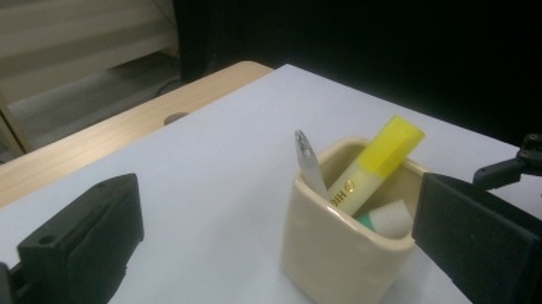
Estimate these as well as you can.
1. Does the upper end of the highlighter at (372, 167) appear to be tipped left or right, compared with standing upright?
Right
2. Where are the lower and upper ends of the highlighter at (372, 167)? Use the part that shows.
(335, 207) and (411, 123)
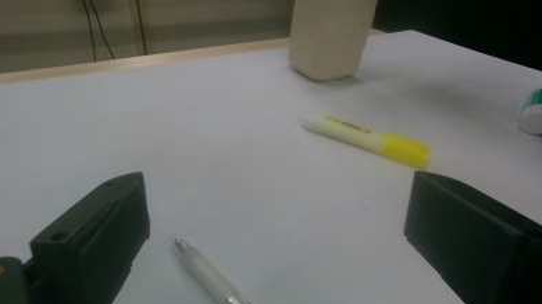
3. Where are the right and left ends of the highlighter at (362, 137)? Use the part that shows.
(429, 158) and (303, 118)
